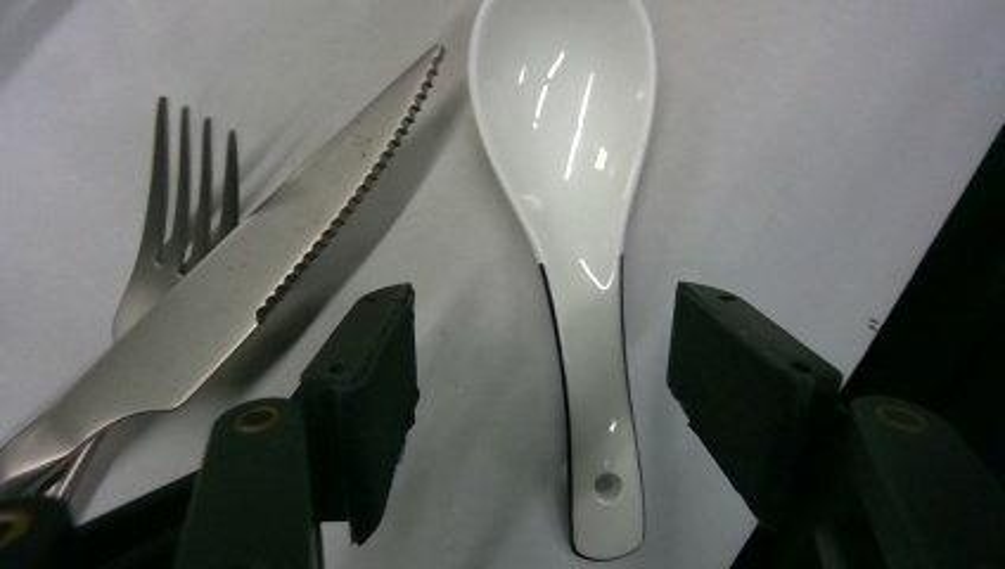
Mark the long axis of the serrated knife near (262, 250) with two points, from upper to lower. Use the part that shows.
(451, 59) and (13, 502)
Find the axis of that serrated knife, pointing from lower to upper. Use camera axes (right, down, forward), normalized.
(0.68, -0.73, 0.07)
